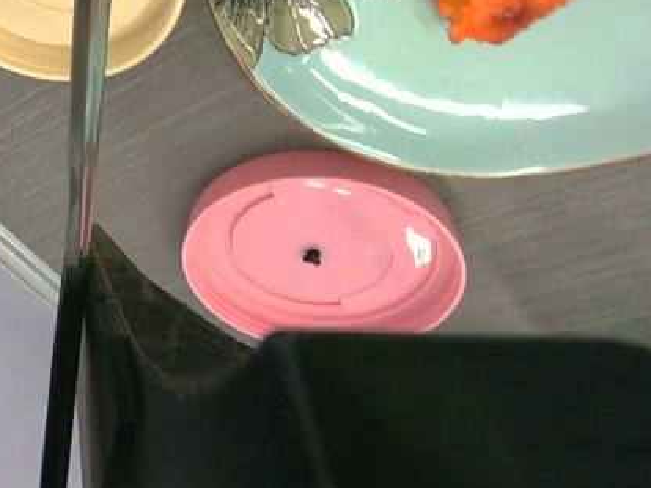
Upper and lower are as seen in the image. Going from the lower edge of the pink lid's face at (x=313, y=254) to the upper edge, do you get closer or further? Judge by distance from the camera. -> Closer
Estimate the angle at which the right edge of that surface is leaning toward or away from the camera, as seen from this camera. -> Toward the camera by 3°
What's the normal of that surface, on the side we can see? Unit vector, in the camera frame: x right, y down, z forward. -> x=-0.03, y=0.73, z=-0.69
